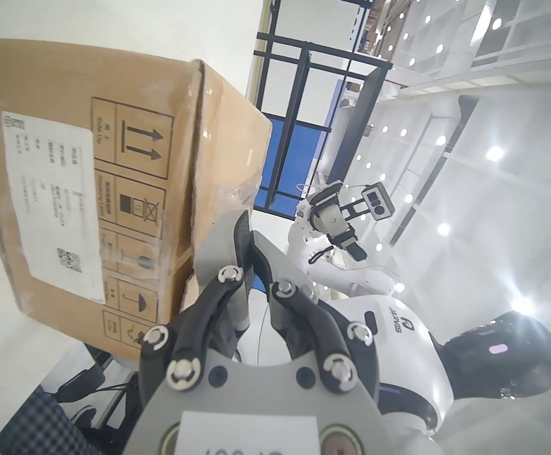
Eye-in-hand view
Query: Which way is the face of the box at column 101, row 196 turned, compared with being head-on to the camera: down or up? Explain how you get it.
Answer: Normal (right, down, forward): (-0.06, 0.37, -0.93)
Result: down
